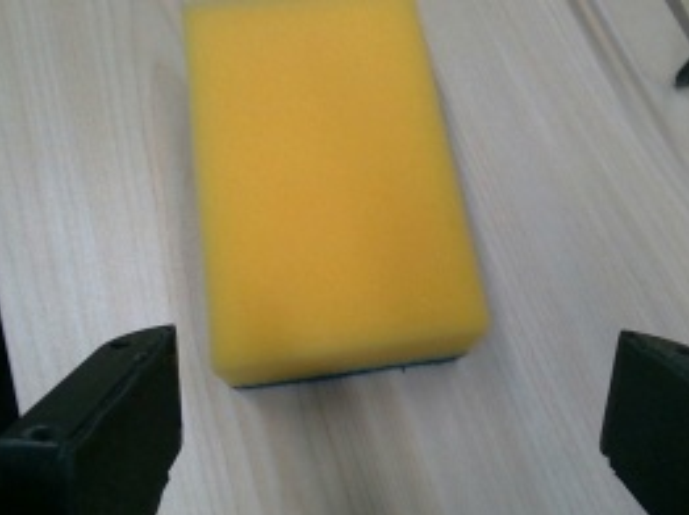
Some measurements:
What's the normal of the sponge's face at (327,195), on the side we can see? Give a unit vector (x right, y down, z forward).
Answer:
x=0.03, y=-0.35, z=-0.94
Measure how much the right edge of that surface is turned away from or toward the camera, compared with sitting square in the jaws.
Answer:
1° away
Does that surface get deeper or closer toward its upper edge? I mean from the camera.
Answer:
deeper
